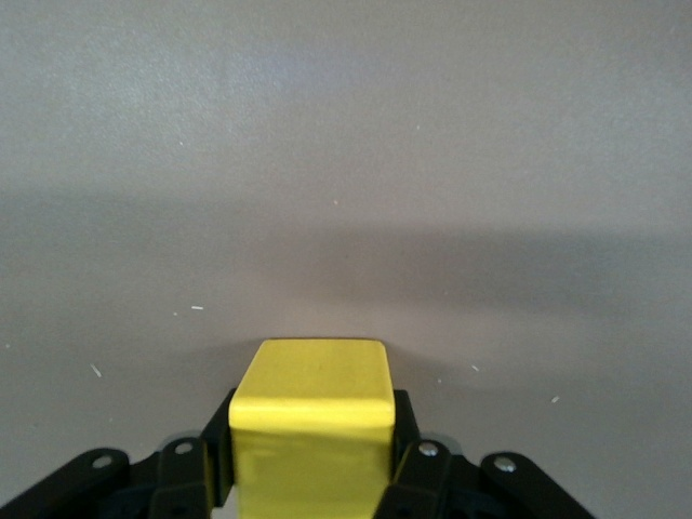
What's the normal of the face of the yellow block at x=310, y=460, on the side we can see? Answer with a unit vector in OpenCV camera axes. [-0.02, 0.20, -0.98]
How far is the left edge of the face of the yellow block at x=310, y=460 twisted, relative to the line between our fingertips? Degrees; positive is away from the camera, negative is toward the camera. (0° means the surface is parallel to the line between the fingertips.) 1
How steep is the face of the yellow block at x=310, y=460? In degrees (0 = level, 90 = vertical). 1°
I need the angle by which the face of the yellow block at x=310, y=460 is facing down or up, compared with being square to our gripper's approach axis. 5° down
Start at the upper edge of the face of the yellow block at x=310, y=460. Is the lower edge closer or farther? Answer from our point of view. farther
